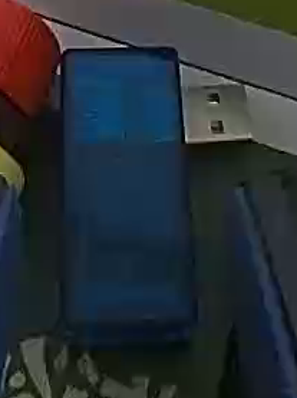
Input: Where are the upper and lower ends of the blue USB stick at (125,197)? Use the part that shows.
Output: (114,46) and (135,347)
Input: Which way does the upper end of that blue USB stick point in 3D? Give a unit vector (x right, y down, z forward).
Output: [-0.08, -0.93, 0.36]
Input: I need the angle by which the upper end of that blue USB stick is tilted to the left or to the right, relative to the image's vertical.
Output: Left by 4 degrees
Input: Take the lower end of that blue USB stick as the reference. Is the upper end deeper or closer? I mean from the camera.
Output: Deeper
